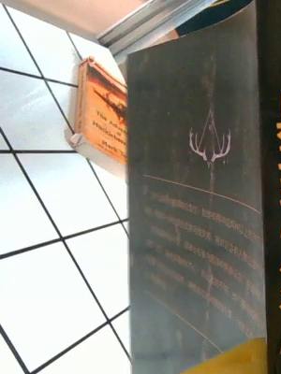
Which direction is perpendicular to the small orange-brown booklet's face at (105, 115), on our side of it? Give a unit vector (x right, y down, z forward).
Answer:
[0.69, -0.47, -0.55]
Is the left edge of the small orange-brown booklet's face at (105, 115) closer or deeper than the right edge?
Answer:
Closer
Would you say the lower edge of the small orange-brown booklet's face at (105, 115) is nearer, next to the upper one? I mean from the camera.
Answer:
Yep
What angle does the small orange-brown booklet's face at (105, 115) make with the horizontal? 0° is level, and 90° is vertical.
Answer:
4 degrees
